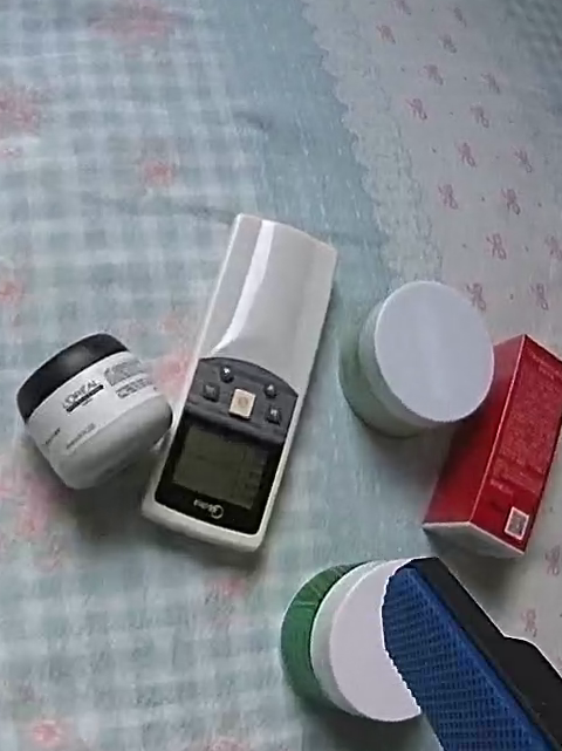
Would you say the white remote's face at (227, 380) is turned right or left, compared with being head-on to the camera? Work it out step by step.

Normal (right, down, forward): [0.31, -0.23, -0.92]
Result: Right

